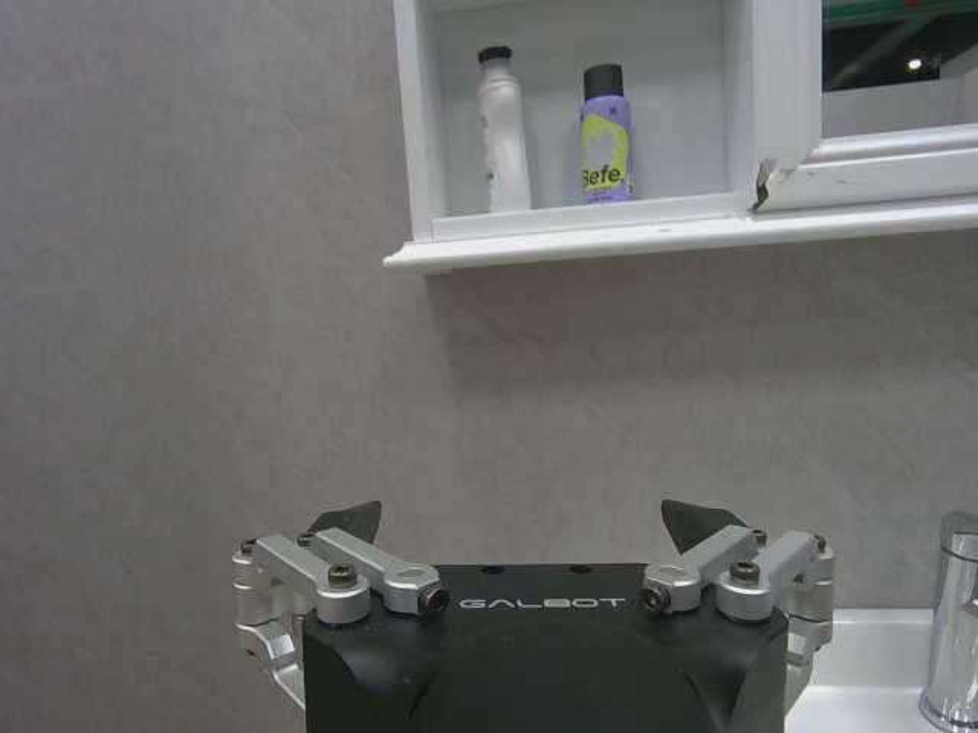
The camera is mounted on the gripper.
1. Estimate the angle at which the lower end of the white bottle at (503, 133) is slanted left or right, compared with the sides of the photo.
right by 6°
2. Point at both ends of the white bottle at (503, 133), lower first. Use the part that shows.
(512, 211) and (494, 47)
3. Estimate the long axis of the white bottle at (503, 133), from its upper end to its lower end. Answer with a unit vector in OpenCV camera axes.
[0.11, 0.99, 0.10]
